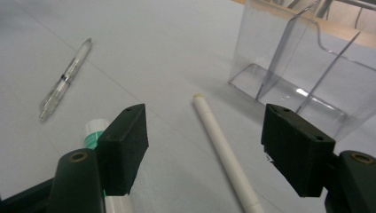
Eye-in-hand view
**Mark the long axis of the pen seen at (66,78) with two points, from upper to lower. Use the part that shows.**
(91,38) and (39,120)

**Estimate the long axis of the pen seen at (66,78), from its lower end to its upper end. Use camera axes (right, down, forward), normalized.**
(0.05, -0.79, 0.62)

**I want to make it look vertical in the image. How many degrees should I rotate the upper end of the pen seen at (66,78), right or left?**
Turn it left by 32°.

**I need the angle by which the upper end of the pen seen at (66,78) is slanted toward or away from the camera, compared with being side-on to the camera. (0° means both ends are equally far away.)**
Away by 38°.

